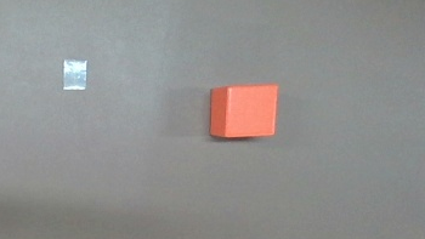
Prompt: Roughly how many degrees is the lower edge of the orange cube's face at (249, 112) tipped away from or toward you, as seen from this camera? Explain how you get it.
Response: Normal (right, down, forward): [0.31, 0.02, -0.95]
Result: 1 deg away.

